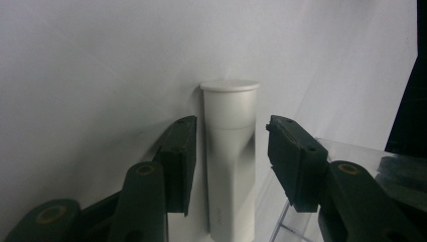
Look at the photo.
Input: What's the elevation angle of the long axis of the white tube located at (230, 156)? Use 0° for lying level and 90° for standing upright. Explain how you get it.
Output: Ends: upper (228, 80); lower (233, 241)
Axis, lower to upper (right, down, forward): (-0.05, -0.95, -0.30)
Up: (0.63, 0.16, -0.76)
Result: 3°
